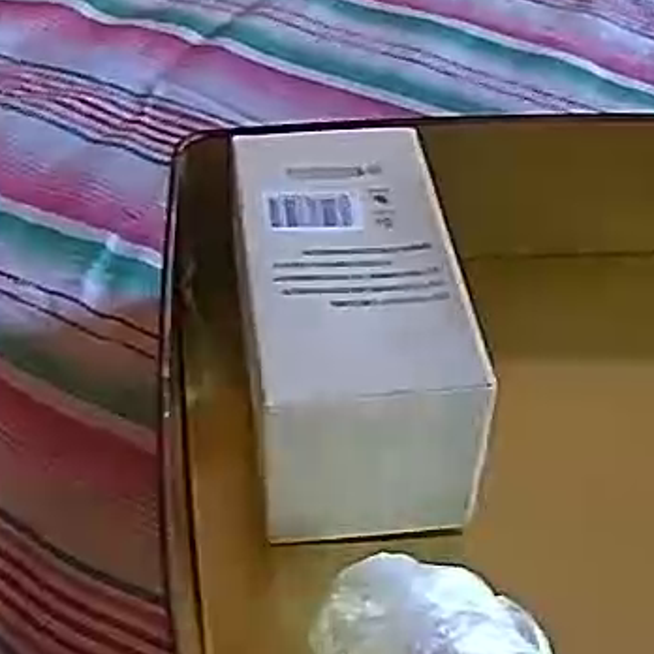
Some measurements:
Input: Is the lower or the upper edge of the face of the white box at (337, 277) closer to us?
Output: Lower
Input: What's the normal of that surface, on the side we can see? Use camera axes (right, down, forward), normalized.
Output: x=0.04, y=-0.73, z=-0.69
